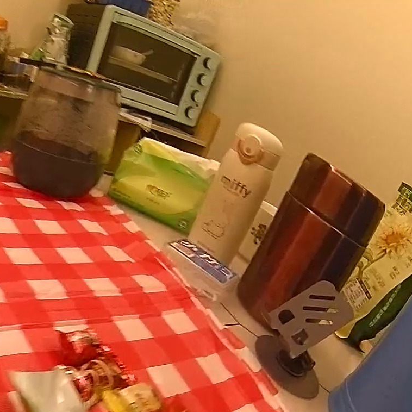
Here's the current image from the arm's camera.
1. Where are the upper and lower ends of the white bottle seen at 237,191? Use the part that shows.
265,130 and 206,253
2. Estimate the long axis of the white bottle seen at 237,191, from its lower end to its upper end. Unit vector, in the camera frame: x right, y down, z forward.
(0.44, -0.87, -0.25)
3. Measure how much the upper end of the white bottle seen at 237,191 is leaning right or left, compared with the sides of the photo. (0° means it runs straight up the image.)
right by 25°
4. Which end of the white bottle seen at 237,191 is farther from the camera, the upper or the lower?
lower
